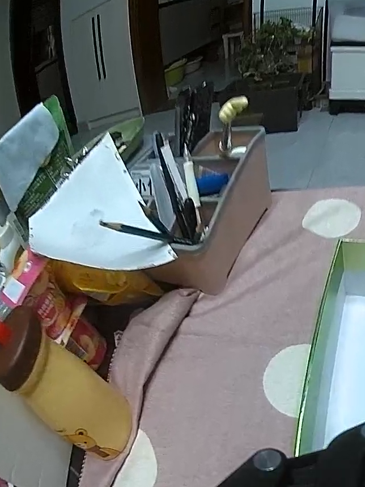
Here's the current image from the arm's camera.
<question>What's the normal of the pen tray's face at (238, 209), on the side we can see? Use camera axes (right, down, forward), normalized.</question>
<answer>[0.80, 0.13, -0.59]</answer>
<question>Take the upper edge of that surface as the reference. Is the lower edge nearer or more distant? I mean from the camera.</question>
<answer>more distant</answer>
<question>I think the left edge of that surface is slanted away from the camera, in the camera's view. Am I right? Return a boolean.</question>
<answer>false</answer>
